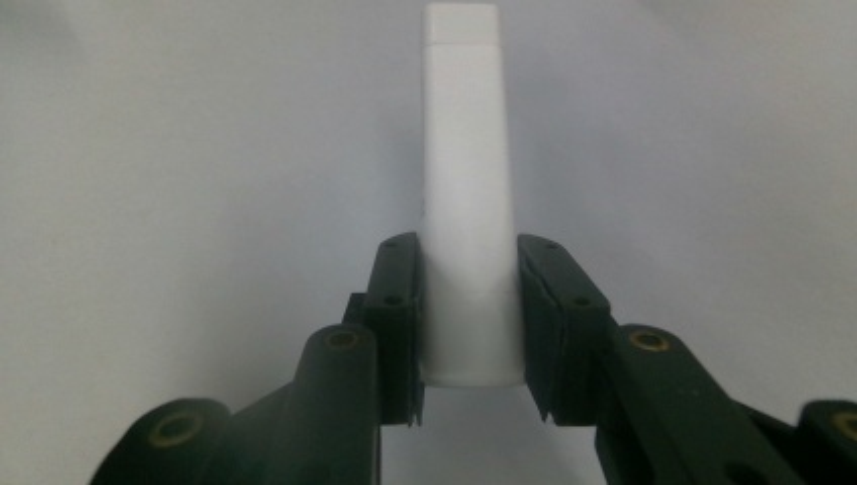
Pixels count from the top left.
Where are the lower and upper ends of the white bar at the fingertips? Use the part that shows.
column 475, row 385 and column 459, row 2
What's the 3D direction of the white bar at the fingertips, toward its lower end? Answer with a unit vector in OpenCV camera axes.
x=0.02, y=0.98, z=-0.20
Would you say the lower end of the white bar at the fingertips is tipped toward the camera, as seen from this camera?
yes
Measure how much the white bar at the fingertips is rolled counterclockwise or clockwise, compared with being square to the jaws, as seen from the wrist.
2° counterclockwise
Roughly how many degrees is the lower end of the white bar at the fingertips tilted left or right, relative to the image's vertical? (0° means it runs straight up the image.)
2° right
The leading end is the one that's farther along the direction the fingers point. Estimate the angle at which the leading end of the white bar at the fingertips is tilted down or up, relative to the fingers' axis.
61° up
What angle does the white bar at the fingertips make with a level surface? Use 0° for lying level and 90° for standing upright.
6°
